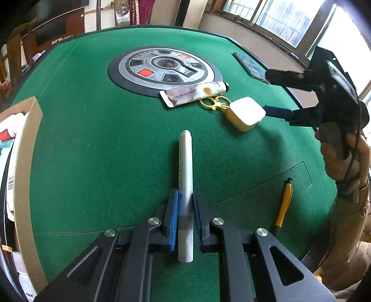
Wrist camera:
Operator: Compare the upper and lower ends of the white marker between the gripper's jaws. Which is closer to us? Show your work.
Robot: Ends: upper (185,130); lower (186,262)
Axis, lower to upper (right, down, forward): [-0.01, -0.84, 0.54]
Result: lower
